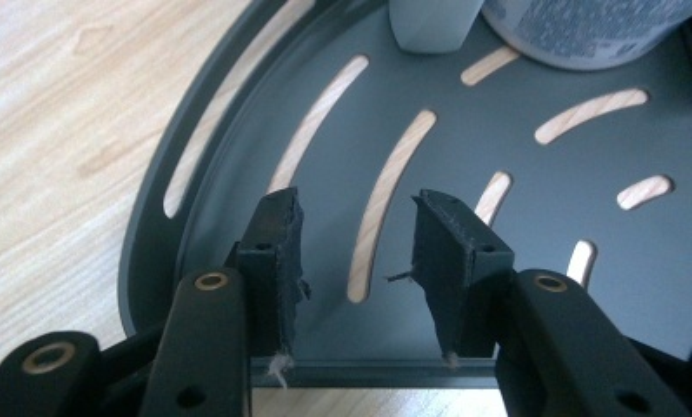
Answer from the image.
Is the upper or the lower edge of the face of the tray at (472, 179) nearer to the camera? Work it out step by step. Normal (right, down, forward): x=0.04, y=-0.27, z=-0.96
Result: the lower edge
